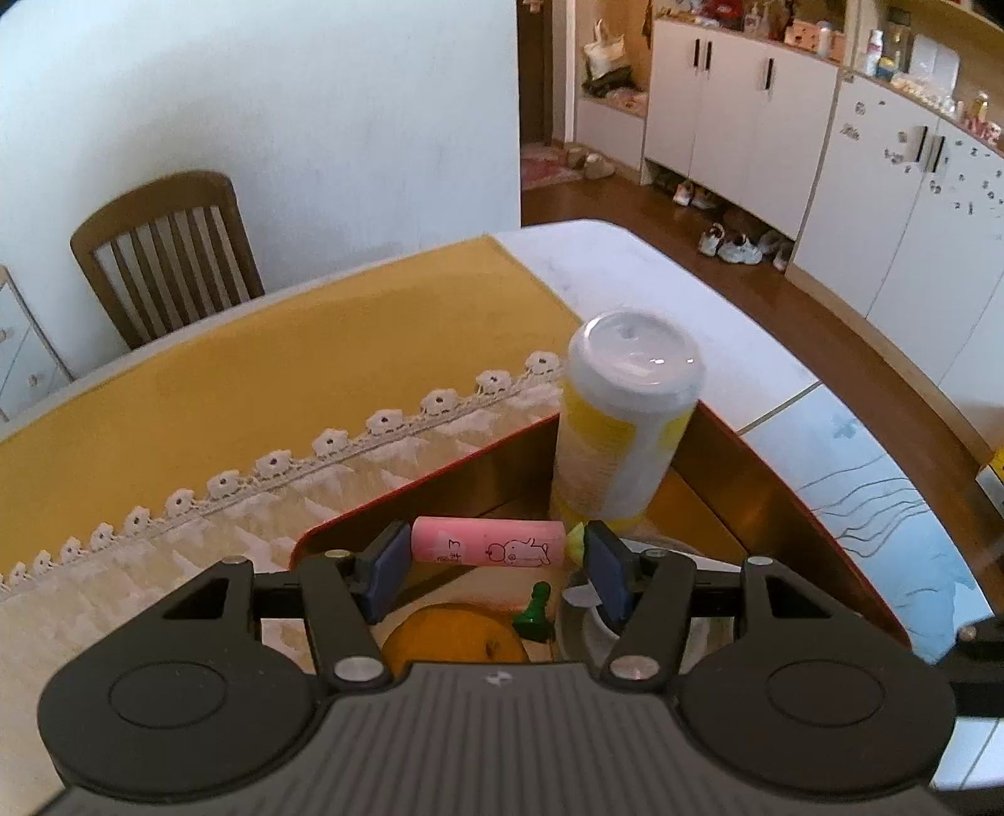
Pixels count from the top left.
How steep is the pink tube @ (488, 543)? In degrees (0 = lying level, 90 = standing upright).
1°

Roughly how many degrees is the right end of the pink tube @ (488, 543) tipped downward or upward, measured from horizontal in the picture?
1° downward

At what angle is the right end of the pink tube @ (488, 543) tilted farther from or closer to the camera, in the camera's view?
4° closer to the camera

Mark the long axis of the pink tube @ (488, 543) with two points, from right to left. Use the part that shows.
(564, 543) and (411, 540)

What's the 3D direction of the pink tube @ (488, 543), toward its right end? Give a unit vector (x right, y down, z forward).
(1.00, 0.01, -0.05)

